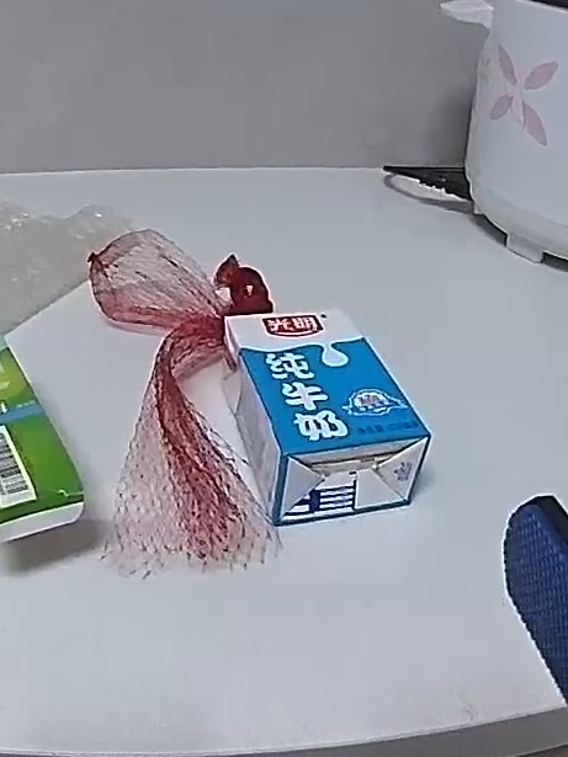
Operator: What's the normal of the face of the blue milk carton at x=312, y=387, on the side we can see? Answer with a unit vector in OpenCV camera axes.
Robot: [0.07, -0.82, -0.57]
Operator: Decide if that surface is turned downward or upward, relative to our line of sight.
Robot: Up
